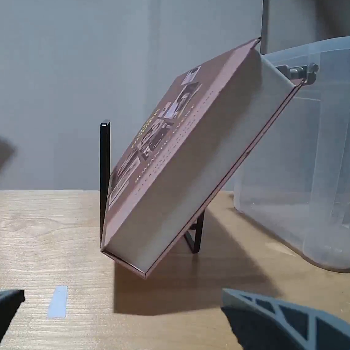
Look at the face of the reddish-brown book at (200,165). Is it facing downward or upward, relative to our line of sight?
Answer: down
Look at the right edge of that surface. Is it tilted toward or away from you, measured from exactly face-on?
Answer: away
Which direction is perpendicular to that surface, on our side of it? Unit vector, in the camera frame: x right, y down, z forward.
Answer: x=0.14, y=0.20, z=-0.97
